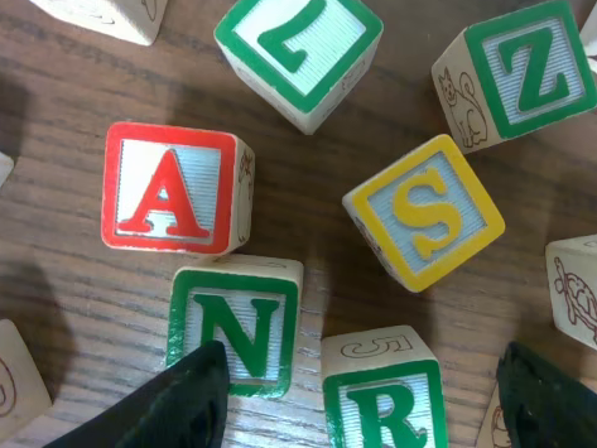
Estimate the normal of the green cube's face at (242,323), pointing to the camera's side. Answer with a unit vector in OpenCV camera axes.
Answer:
x=-0.02, y=0.06, z=-1.00
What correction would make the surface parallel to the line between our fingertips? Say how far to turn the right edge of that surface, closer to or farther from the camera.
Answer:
Turn it 7 degrees closer to the camera.
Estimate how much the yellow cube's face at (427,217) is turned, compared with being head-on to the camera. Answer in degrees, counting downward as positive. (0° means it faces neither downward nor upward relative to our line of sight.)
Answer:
1
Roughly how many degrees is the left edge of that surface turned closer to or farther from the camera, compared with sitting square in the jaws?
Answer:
6 degrees closer.
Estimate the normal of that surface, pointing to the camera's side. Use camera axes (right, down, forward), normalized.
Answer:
x=-0.04, y=0.03, z=-1.00
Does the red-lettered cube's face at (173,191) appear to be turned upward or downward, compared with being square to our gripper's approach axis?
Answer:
Up.
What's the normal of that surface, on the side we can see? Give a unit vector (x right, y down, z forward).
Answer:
x=-0.04, y=0.05, z=-1.00
